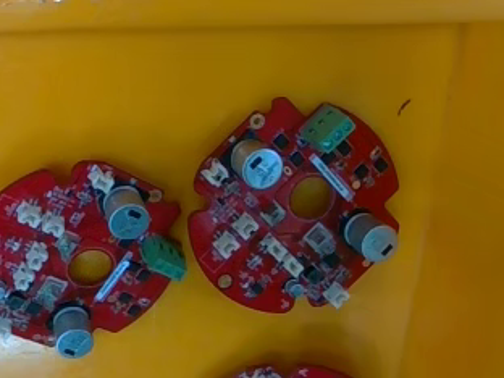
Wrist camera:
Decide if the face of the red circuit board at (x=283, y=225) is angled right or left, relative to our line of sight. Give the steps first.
Normal (right, down, forward): x=0.27, y=0.37, z=-0.89
Result: right
